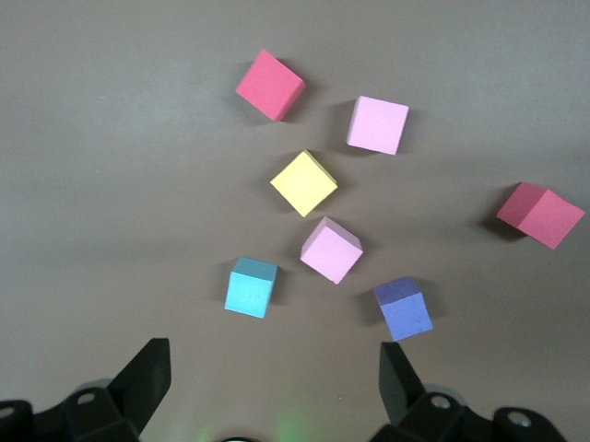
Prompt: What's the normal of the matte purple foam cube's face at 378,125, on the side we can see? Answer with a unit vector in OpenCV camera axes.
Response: [-0.08, 0.25, -0.96]

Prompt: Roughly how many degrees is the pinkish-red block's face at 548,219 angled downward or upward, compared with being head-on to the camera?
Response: down by 17°

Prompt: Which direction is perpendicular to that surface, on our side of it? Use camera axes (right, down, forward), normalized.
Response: [-0.06, 0.25, -0.97]

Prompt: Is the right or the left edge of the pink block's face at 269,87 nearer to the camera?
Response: right

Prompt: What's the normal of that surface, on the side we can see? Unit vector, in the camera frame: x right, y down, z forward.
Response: [-0.08, 0.26, -0.96]

